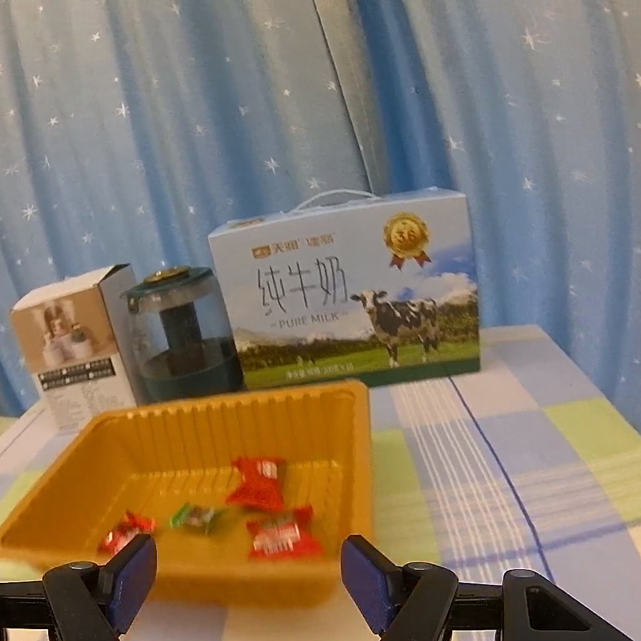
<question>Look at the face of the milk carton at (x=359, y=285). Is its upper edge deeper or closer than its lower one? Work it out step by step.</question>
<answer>Normal (right, down, forward): [0.00, 0.29, -0.96]
Result: Closer.</answer>
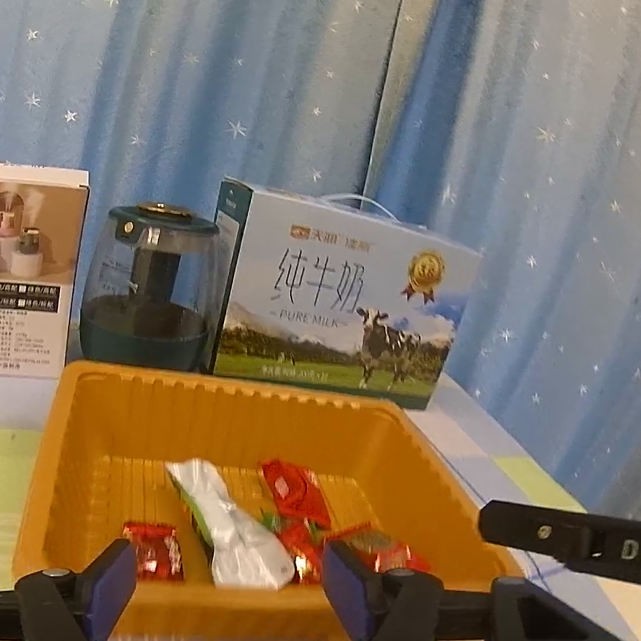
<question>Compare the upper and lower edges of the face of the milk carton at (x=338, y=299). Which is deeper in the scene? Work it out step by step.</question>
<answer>Normal (right, down, forward): [0.38, 0.34, -0.86]
Result: Lower.</answer>
